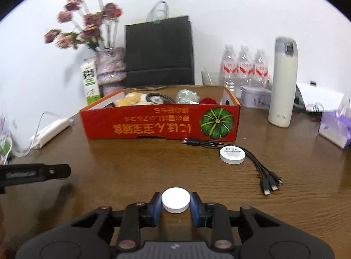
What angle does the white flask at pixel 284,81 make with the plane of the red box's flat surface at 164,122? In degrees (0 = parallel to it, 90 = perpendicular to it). 3 degrees.
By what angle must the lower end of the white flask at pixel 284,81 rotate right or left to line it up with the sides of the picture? Turn it right by 6 degrees.
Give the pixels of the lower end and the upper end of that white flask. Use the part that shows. 277,126 and 286,37
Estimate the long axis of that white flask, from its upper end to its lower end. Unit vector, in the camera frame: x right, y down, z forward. (0.05, 0.91, 0.41)
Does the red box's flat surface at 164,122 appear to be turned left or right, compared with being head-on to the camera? Left.
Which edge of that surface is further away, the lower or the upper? The lower edge.
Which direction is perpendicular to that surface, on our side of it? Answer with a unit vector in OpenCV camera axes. (-0.16, 0.45, -0.88)
